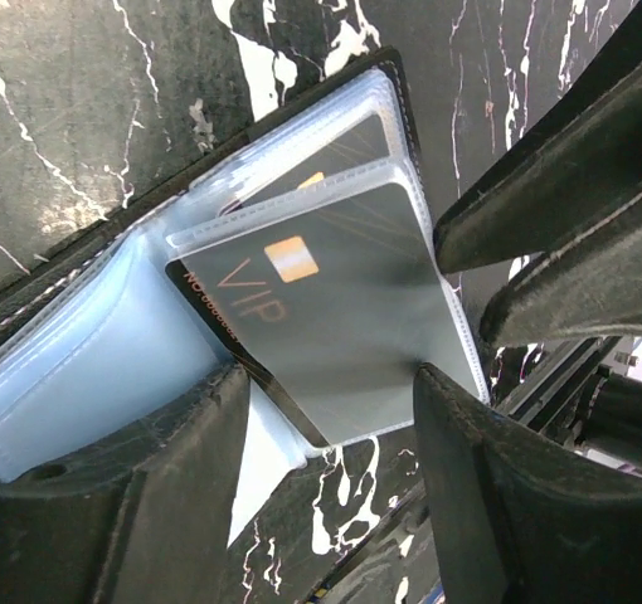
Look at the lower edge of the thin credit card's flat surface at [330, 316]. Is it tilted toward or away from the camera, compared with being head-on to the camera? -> away
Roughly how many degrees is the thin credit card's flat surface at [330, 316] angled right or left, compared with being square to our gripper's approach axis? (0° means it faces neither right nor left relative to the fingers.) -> right by 2°
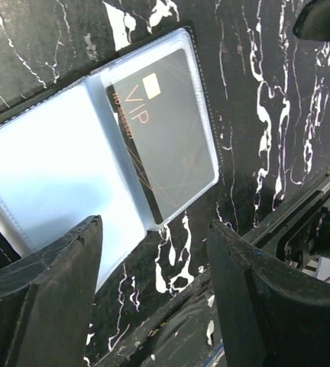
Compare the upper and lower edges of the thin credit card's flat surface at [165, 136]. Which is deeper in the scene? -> lower
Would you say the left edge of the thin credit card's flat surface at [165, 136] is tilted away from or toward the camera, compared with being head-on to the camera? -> toward
